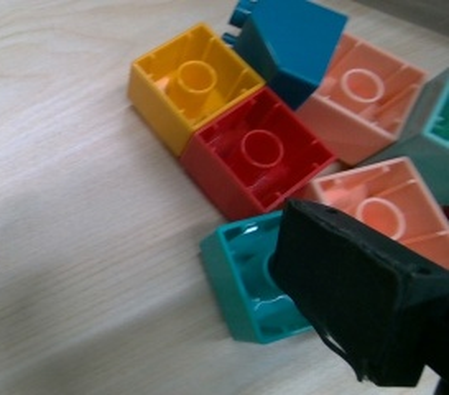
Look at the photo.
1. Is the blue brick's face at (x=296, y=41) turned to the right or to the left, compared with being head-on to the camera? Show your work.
Normal (right, down, forward): x=0.30, y=-0.33, z=-0.90
Result: Right.
